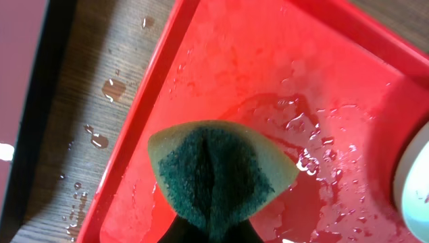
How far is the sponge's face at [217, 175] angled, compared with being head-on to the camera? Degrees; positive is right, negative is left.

5

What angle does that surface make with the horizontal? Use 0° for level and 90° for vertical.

35 deg

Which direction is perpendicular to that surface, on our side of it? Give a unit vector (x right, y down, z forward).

(0.07, -0.36, -0.93)

